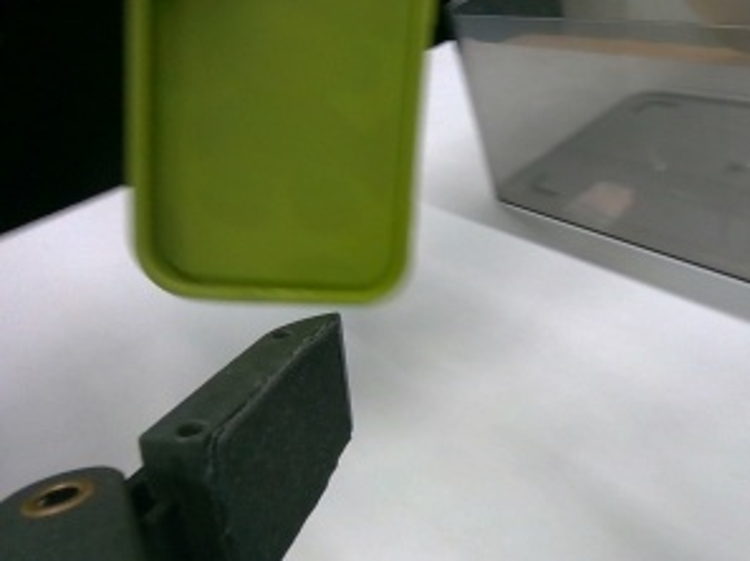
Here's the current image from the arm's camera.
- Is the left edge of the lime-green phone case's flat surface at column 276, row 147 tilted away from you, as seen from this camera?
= Yes
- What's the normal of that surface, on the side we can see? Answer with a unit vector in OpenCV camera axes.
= (-0.07, 0.14, -0.99)
